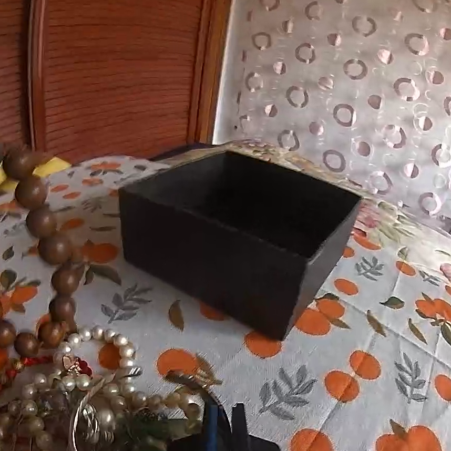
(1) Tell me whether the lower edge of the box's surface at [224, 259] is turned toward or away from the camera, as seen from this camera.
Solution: away from the camera
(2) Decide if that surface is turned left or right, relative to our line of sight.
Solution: left
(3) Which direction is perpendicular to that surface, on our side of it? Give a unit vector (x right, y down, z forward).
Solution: x=-0.54, y=0.36, z=-0.76
